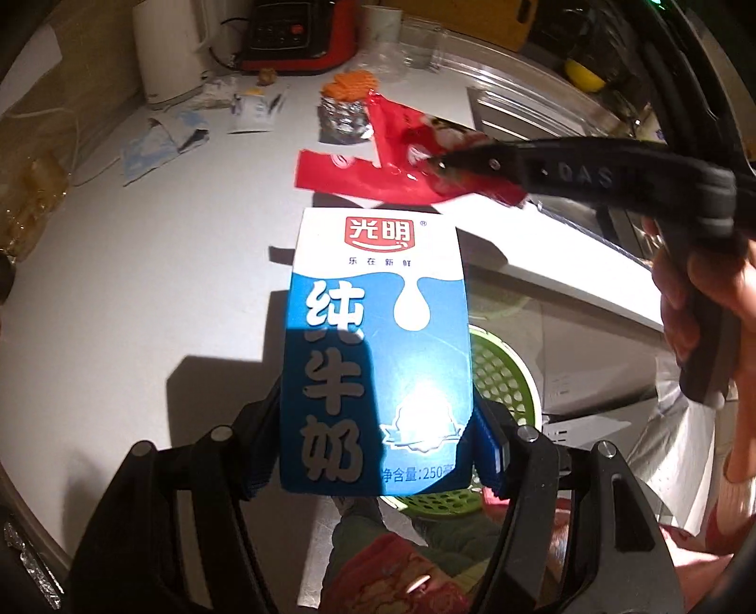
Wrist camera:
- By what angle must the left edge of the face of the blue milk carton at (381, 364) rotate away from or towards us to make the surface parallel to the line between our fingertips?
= Turn it 2° away from us.
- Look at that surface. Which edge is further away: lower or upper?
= Upper.
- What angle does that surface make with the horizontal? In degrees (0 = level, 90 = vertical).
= 6°.
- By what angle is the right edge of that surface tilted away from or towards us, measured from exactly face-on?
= 5° away.
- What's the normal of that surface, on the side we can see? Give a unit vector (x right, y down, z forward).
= (0.08, -0.34, -0.94)
